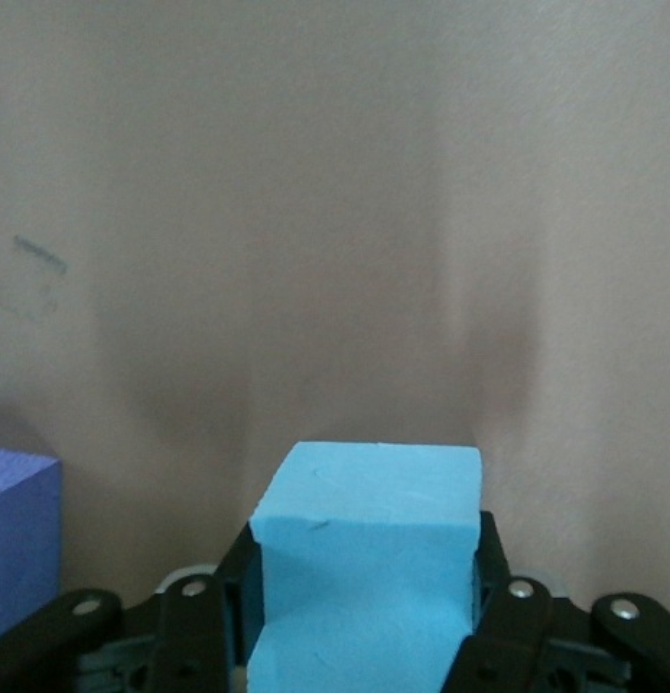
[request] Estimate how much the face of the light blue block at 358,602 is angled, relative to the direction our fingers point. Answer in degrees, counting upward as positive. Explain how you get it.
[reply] Normal (right, down, forward): [-0.17, 0.14, -0.98]
Fingers: [0.13, -0.08, 0.99]
Result: -3
